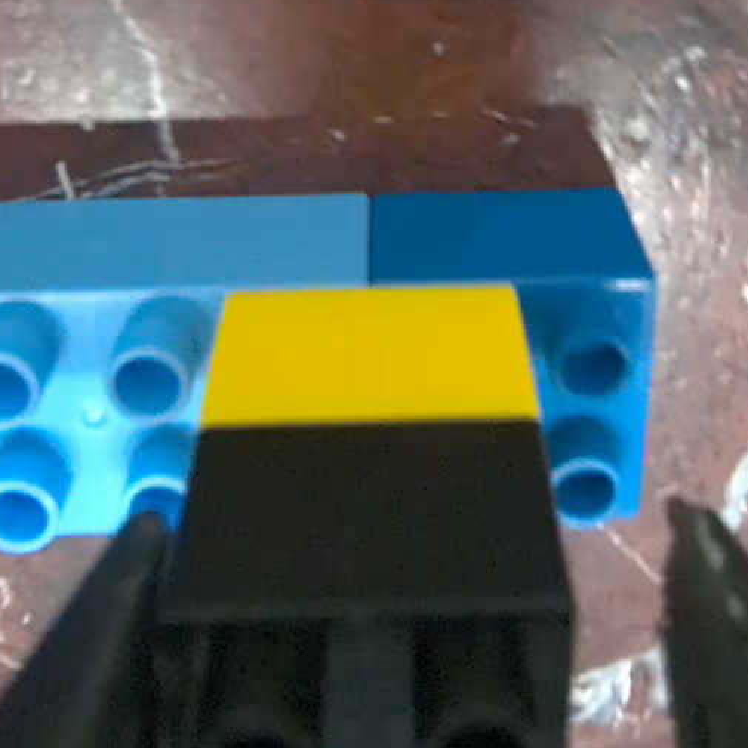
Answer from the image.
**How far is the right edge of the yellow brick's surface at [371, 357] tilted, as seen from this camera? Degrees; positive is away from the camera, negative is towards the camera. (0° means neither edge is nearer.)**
-2

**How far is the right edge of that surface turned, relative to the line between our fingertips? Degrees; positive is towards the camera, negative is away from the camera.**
0

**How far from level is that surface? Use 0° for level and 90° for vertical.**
81 degrees

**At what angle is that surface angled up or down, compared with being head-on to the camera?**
up by 43 degrees

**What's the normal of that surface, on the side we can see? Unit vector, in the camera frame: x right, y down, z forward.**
[-0.02, -0.67, -0.74]

